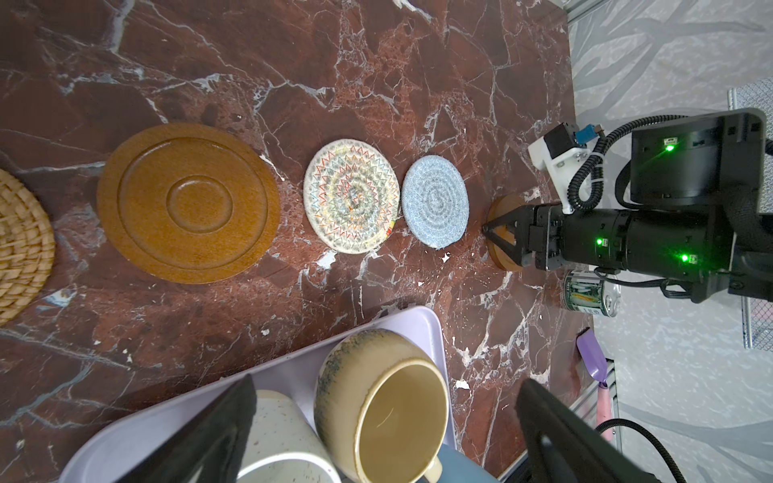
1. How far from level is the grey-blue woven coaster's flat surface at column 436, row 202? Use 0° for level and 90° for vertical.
1°
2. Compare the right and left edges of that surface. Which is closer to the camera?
The left edge
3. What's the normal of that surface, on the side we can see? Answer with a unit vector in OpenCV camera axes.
x=0.54, y=-0.01, z=-0.84
